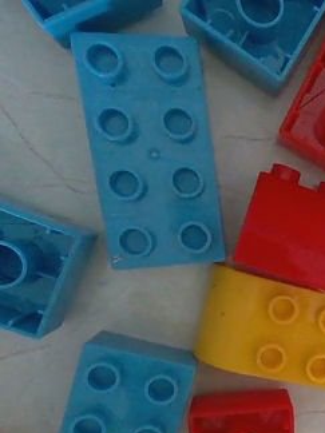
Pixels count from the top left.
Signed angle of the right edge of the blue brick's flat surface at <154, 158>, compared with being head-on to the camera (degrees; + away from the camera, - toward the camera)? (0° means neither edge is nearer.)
-6
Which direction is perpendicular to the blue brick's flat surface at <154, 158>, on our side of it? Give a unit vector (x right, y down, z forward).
(-0.10, -0.03, -0.99)
